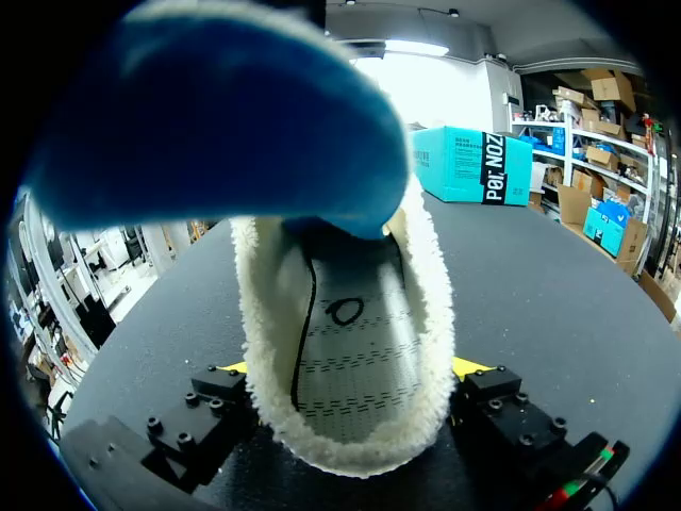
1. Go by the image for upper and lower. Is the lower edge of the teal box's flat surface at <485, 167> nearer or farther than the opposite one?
Farther
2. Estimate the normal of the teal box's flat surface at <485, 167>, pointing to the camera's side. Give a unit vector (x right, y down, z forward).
[-0.02, 0.48, -0.88]
